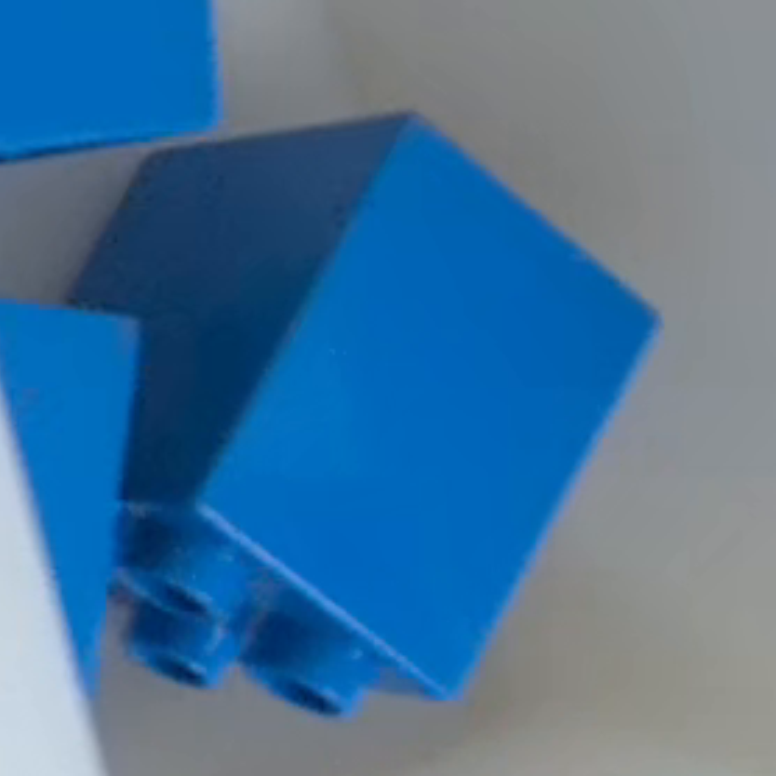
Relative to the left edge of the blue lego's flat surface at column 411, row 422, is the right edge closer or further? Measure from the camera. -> Further.
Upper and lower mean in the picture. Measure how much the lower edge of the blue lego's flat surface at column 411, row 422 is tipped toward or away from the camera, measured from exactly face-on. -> Away by 1 degree.
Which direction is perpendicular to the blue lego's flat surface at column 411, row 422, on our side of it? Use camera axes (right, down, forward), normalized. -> [0.69, 0.00, -0.72]
